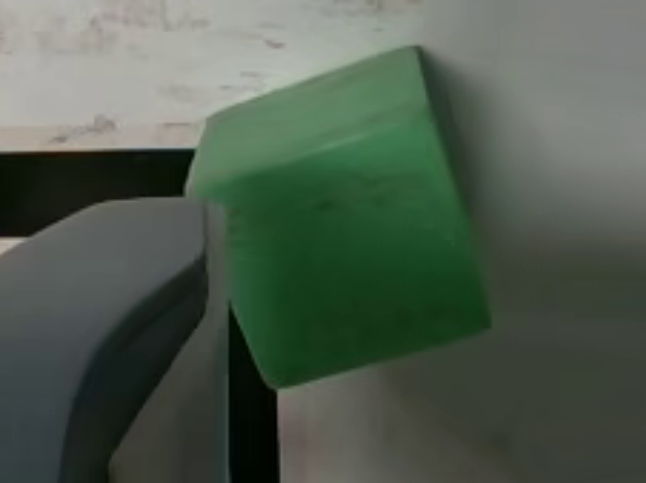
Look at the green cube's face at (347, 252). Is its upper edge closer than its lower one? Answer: yes
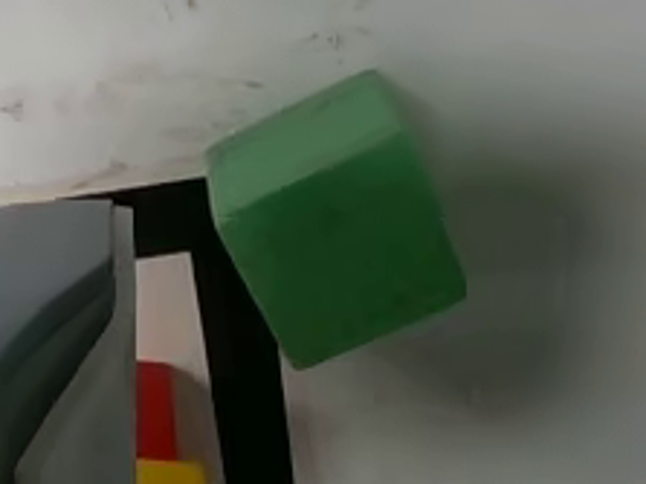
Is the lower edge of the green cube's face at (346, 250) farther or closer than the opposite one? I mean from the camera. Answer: farther
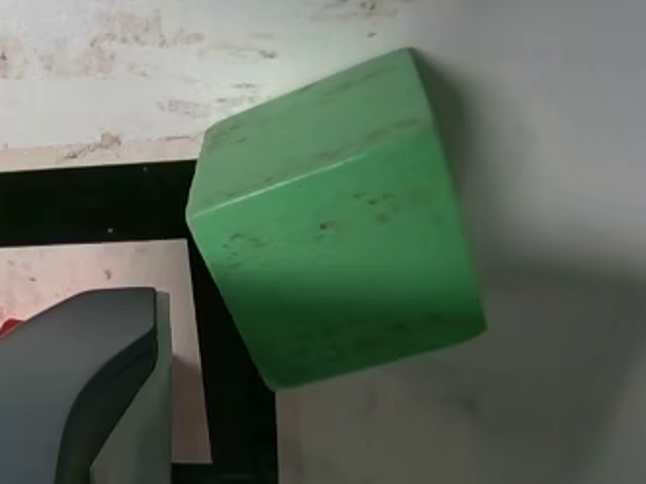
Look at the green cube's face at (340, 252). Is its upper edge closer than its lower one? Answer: yes
